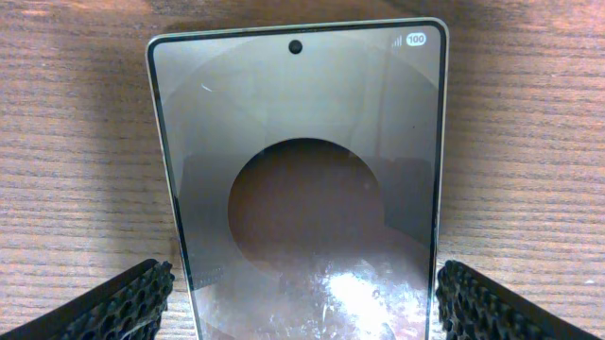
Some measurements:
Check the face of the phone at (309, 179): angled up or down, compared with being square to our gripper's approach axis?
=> up
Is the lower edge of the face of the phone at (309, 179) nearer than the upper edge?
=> no
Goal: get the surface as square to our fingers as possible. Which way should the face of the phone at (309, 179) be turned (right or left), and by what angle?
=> turn it left by 1°
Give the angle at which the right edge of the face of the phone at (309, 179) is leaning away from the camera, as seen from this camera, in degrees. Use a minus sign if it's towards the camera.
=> 2
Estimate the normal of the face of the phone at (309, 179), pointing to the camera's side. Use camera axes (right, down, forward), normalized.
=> [0.01, 0.25, -0.97]
